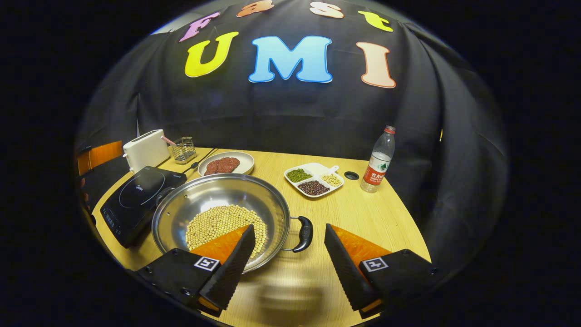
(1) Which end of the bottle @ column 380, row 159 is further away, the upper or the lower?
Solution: lower
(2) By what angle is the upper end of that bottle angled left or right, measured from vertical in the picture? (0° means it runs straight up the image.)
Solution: right by 19°
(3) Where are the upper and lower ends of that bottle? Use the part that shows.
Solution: column 390, row 125 and column 367, row 191
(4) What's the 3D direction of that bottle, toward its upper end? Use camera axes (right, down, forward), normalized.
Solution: x=0.15, y=-0.93, z=-0.35
